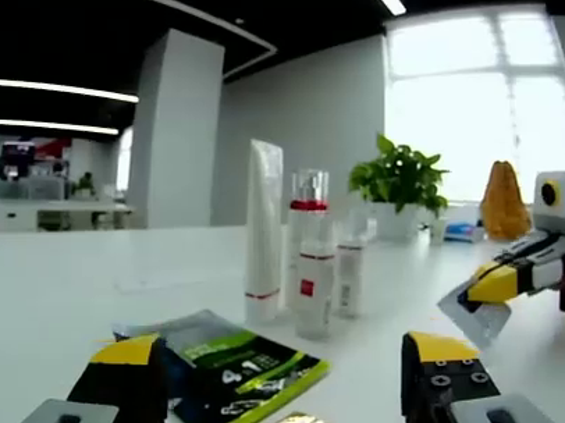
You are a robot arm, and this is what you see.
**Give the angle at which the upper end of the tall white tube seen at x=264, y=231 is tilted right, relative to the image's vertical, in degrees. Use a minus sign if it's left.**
1

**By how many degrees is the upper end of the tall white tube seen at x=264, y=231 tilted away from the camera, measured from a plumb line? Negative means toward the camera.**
0

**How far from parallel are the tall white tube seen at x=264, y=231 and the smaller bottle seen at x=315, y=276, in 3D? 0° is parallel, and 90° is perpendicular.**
3°

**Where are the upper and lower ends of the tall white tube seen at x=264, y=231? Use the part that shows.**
x=266, y=140 and x=262, y=322

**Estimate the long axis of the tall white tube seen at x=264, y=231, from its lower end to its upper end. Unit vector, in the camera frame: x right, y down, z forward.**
x=0.03, y=-1.00, z=-0.05

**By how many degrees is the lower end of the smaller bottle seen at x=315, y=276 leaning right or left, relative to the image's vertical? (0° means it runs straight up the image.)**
5° left

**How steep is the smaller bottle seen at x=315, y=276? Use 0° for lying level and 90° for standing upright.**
88°

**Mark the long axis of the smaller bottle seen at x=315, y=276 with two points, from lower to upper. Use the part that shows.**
x=309, y=338 and x=319, y=213

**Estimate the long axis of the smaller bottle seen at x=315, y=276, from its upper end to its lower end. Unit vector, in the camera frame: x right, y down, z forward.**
x=-0.06, y=1.00, z=0.02

